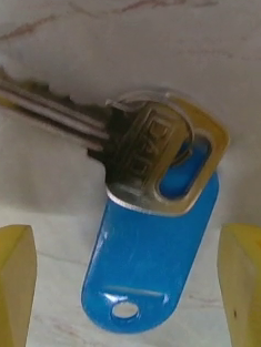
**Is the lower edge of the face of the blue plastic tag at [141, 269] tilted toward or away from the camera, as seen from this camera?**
Away

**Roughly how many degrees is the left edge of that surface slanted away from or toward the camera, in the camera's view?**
Toward by 4°

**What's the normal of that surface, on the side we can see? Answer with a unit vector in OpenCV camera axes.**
(0.04, 0.48, -0.88)

